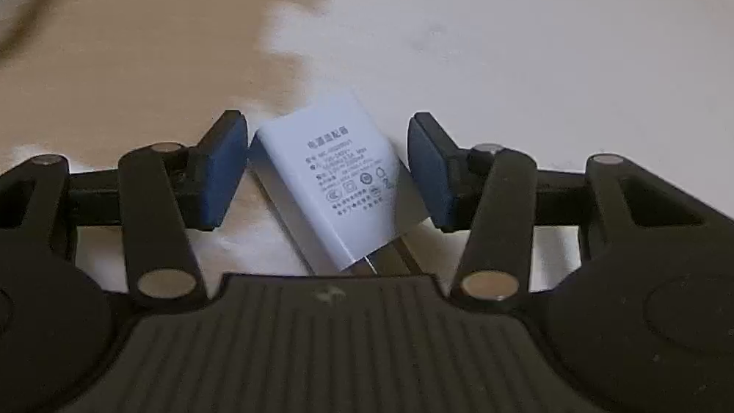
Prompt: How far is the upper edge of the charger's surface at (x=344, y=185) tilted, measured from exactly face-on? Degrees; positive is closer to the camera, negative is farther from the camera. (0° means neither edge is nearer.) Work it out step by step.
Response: Normal (right, down, forward): [0.29, -0.23, -0.93]
Result: -16

